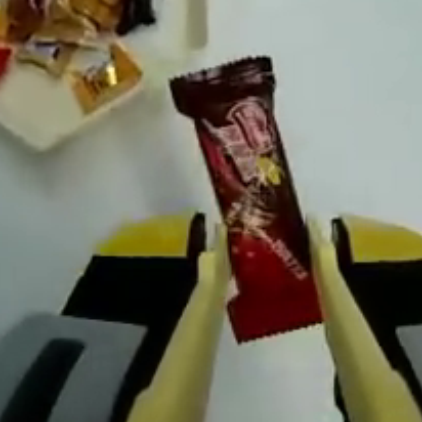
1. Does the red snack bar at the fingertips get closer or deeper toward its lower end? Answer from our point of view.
closer
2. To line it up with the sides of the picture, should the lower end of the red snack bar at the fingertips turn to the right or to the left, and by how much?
turn it to the left by 13 deg
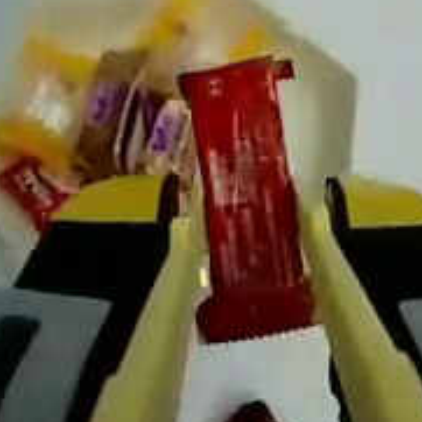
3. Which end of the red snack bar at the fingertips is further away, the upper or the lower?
the upper end
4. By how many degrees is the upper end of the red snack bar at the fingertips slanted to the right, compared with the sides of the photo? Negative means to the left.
-7
